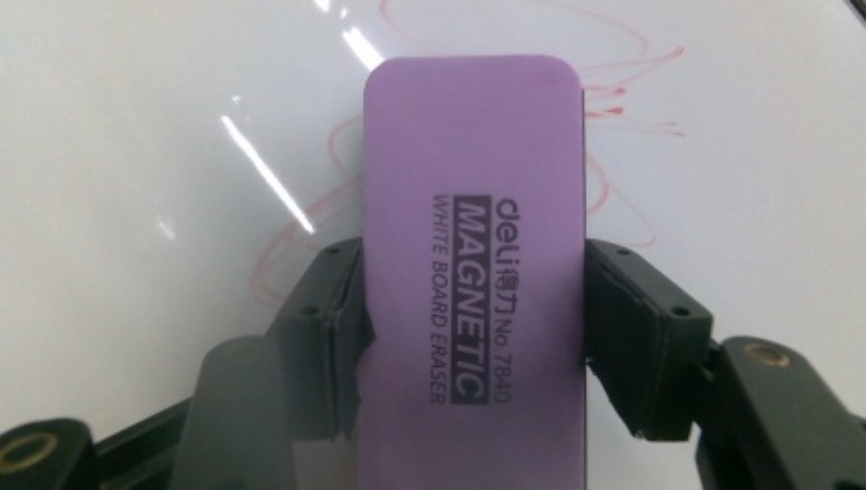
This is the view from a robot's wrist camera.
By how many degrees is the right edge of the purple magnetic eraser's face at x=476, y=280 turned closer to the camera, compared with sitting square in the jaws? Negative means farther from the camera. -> 4
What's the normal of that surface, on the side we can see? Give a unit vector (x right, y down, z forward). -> (-0.06, 0.01, -1.00)
